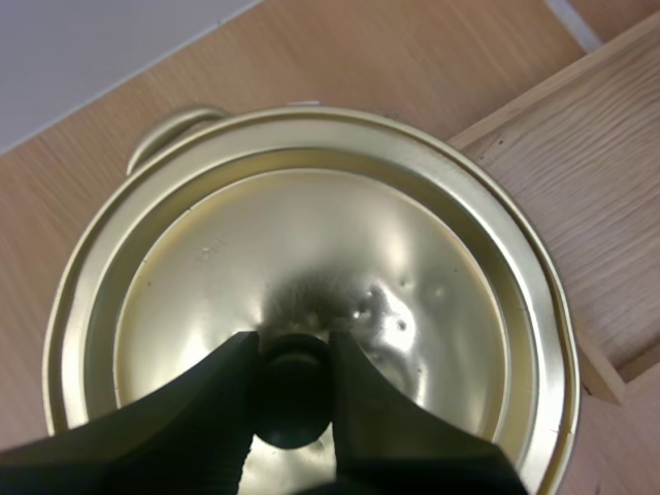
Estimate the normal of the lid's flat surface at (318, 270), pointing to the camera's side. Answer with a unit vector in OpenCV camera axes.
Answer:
[-0.06, 0.00, -1.00]
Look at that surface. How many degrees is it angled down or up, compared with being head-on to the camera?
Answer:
Down by 4°.
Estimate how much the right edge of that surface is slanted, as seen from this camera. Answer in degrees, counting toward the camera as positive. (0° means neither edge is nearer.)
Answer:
5
